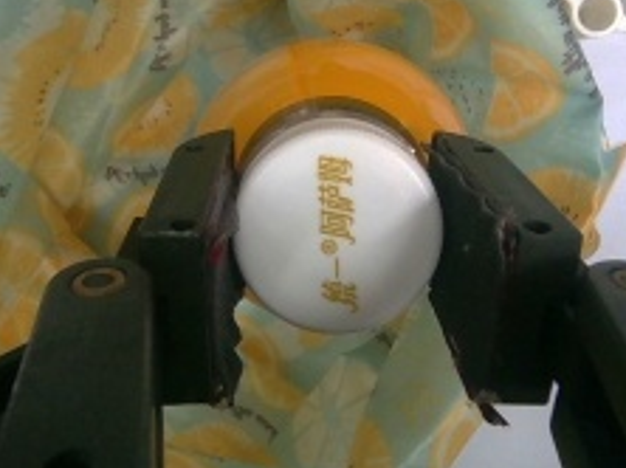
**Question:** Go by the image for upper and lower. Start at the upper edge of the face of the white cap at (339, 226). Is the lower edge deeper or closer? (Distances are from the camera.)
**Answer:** deeper

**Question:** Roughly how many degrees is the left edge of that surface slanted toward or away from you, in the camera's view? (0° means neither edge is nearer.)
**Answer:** toward by 3 degrees

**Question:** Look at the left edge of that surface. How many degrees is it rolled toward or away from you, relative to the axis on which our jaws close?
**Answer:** away by 3 degrees

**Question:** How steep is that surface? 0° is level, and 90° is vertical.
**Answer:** 4 degrees

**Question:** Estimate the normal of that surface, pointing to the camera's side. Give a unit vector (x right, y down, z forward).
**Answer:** x=0.00, y=0.30, z=-0.95

